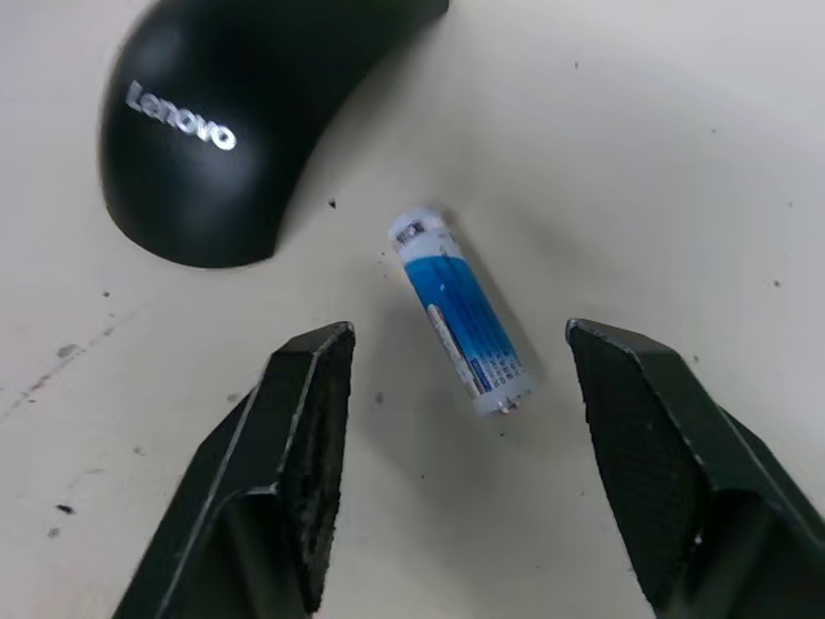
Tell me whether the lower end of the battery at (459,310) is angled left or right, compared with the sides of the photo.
right
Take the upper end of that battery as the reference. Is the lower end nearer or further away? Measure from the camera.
nearer
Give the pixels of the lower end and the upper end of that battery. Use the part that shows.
(511,411) and (409,211)
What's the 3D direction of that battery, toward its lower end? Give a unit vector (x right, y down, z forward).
x=0.41, y=0.85, z=-0.32
